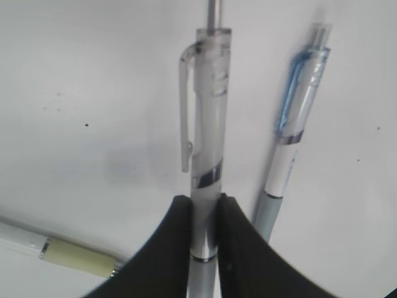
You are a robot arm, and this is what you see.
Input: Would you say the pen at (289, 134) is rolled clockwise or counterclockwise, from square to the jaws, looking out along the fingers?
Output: Clockwise.
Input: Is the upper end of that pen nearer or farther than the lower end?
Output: Nearer.
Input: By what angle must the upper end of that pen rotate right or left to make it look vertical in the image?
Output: Turn it left by 15 degrees.
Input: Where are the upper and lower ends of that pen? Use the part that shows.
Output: (319, 23) and (261, 239)
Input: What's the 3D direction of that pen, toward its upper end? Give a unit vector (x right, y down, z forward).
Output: [0.17, -0.93, -0.32]
